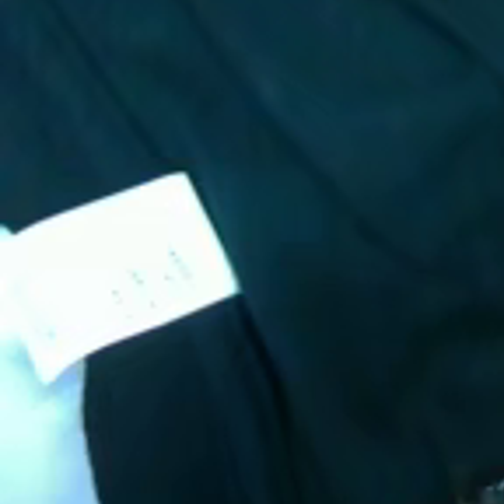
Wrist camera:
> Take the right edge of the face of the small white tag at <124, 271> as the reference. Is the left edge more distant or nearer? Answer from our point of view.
more distant
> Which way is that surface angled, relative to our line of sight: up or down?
up
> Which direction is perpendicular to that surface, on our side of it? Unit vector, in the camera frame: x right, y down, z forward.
[-0.18, -0.18, -0.97]
